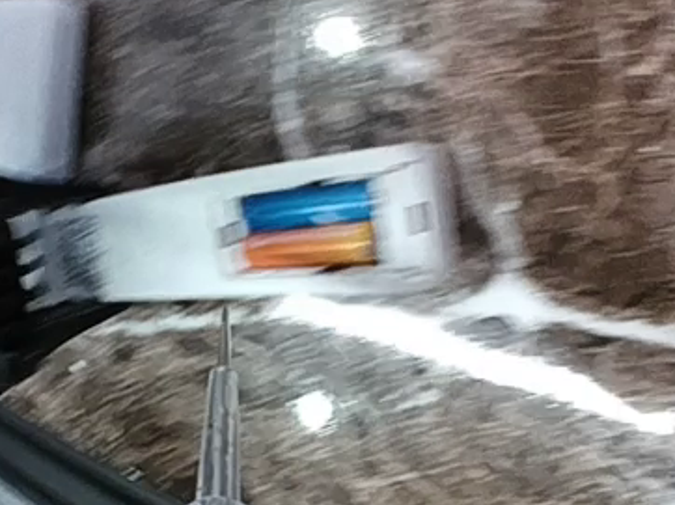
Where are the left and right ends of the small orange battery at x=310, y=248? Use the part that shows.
x=244, y=253 and x=376, y=243

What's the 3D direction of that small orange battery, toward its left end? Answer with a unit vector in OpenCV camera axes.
(-0.88, 0.06, 0.47)

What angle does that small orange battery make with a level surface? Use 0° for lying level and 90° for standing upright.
1°

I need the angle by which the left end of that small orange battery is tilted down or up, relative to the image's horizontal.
down by 4°

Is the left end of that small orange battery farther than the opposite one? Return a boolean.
true

